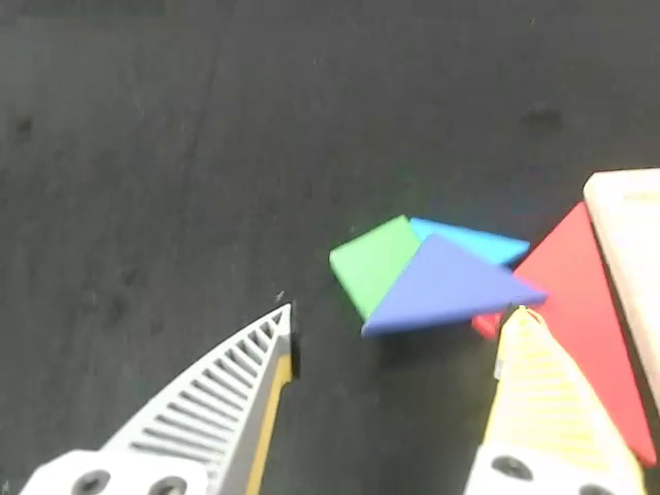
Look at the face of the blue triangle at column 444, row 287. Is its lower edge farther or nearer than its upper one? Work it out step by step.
Normal (right, down, forward): (-0.05, -0.49, -0.87)
Result: Nearer.

